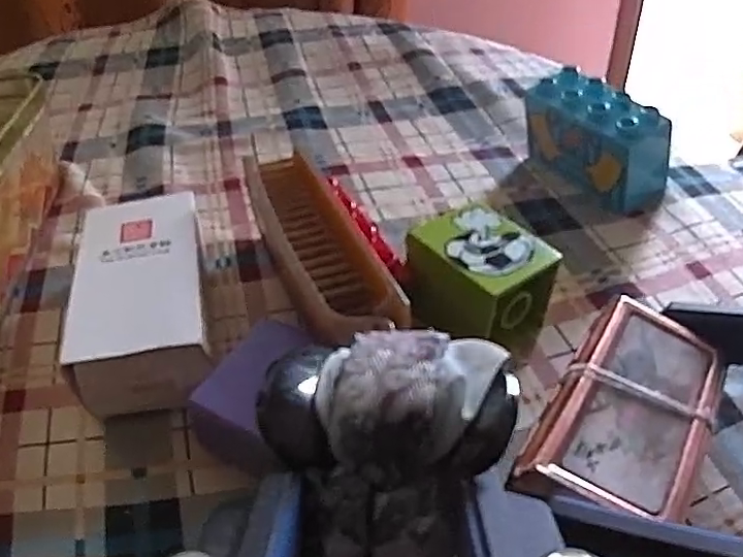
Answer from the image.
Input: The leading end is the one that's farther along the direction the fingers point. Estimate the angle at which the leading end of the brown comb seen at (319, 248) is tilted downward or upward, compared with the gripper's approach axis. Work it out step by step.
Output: Ends: upper (258, 149); lower (379, 346)
Axis, lower to upper (right, down, forward): x=-0.40, y=-0.59, z=0.70
Fingers: x=0.00, y=-0.25, z=0.97
Result: 26° upward
